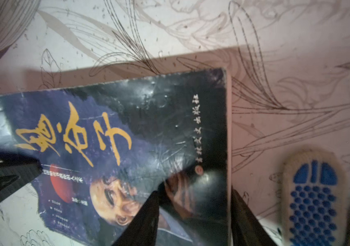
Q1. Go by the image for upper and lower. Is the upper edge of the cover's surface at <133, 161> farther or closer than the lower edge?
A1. Closer

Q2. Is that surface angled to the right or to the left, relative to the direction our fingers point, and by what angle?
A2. To the left by 19°

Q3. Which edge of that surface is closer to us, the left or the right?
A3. The right edge

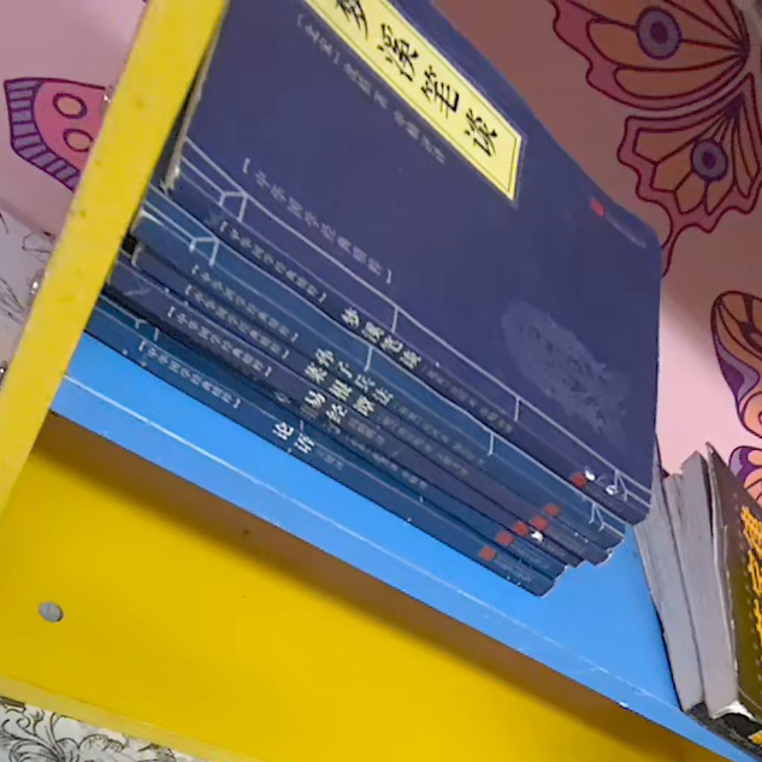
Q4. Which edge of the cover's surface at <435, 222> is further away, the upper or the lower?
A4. The upper edge

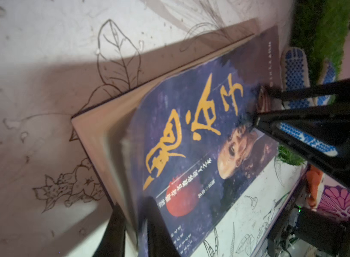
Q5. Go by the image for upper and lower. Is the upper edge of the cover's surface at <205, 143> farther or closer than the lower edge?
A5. Closer

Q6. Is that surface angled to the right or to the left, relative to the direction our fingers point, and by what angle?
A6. To the right by 29°

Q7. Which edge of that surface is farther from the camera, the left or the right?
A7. The right edge

